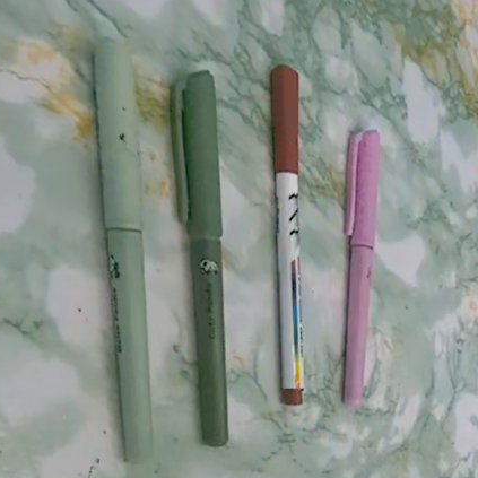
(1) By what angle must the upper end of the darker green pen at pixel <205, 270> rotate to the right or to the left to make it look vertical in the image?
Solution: Turn it right by 4°.
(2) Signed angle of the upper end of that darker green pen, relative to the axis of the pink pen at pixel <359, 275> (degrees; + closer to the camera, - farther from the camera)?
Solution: 5
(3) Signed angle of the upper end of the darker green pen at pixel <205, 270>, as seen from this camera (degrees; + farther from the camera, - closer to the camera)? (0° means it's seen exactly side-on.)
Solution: 3
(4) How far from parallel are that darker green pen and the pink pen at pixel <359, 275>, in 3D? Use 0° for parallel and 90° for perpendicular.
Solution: 7°.
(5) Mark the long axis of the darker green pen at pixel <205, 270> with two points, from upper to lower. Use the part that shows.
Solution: <193, 70> and <216, 445>
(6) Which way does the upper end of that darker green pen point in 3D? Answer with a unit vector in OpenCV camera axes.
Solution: x=-0.02, y=-1.00, z=0.09
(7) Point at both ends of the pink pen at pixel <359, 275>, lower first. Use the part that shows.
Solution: <354, 407> and <364, 129>
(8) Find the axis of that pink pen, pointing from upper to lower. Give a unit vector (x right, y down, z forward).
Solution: x=-0.06, y=0.98, z=-0.18
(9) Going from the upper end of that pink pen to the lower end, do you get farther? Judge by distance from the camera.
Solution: No.
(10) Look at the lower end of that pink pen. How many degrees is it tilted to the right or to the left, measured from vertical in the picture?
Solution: Left by 2°.
